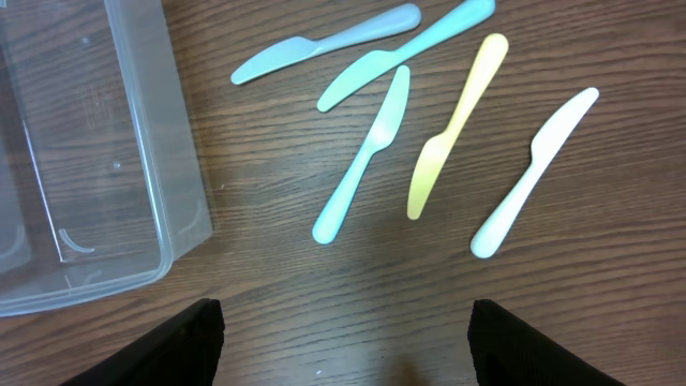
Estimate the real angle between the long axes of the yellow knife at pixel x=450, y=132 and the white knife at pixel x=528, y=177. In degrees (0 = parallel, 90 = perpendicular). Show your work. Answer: Ends: upper x=503, y=35; lower x=403, y=215
Axis, lower to upper (right, down, forward): [0.47, -0.88, -0.11]
Other ends: upper x=586, y=85; lower x=478, y=257
Other axis, lower to upper: [0.51, -0.86, -0.08]
Result: 3°
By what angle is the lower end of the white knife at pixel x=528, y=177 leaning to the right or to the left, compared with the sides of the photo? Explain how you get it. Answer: Ends: lower x=478, y=257; upper x=586, y=85
Result: left by 32°
